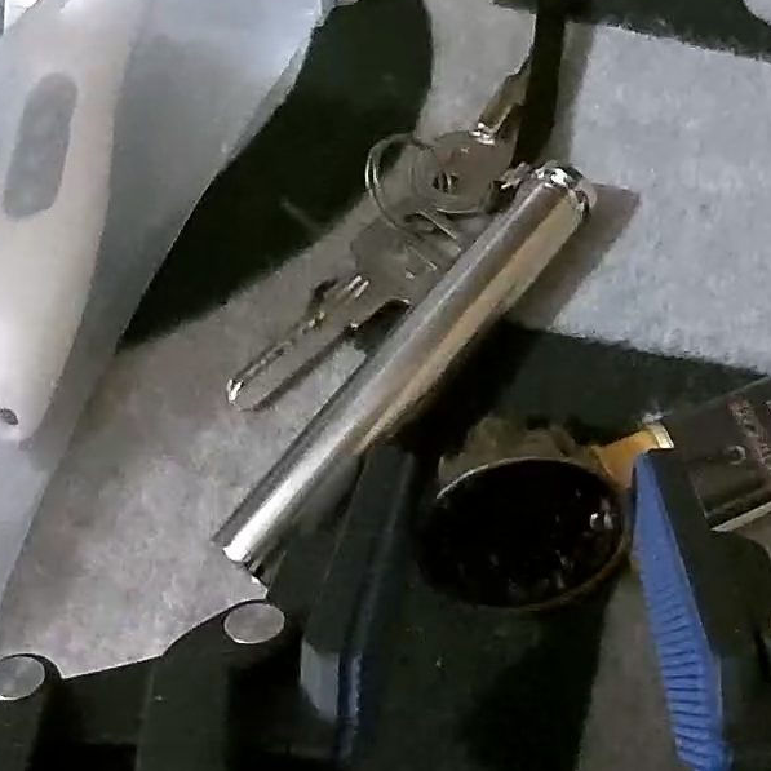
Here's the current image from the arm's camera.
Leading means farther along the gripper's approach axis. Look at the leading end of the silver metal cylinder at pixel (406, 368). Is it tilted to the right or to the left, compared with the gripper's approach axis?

to the right

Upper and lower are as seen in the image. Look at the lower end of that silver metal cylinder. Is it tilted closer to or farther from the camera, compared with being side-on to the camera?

closer to the camera

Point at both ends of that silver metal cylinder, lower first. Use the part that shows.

(232, 560) and (582, 176)

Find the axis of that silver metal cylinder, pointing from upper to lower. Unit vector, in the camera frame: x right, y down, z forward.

[-0.64, 0.70, -0.31]

